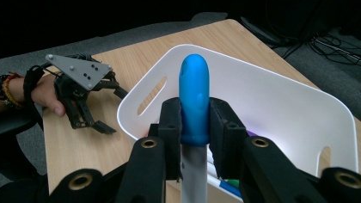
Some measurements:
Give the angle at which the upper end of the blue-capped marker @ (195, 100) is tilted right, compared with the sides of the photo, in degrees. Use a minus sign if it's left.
3

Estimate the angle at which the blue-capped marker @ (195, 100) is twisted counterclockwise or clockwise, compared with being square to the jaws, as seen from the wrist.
clockwise by 3 degrees

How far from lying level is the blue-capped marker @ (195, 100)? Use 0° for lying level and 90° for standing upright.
32 degrees

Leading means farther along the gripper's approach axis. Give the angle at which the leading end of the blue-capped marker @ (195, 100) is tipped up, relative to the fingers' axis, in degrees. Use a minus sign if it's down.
68

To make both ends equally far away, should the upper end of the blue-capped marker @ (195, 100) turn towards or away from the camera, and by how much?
turn it towards the camera by 5 degrees

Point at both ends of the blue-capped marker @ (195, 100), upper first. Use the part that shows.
(197, 54) and (193, 145)

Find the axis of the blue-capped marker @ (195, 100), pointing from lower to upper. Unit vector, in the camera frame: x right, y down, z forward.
[0.06, -1.00, 0.07]

